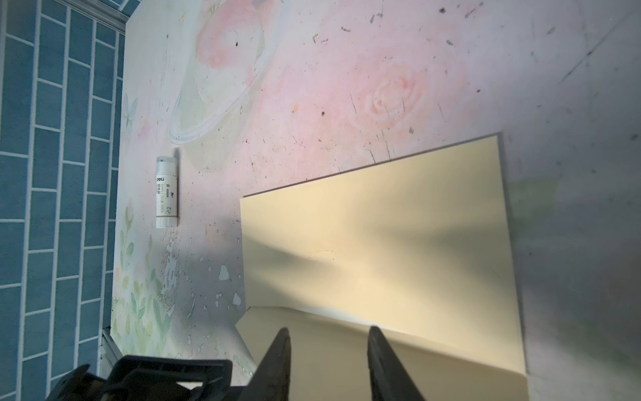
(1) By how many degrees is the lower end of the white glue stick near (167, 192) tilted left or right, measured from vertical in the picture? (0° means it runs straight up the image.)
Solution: 0 degrees
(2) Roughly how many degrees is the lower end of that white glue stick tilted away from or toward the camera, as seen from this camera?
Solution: 7 degrees toward
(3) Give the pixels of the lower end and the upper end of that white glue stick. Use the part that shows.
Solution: (167, 227) and (167, 156)
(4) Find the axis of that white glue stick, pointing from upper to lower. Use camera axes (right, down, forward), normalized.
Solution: x=0.03, y=1.00, z=-0.08
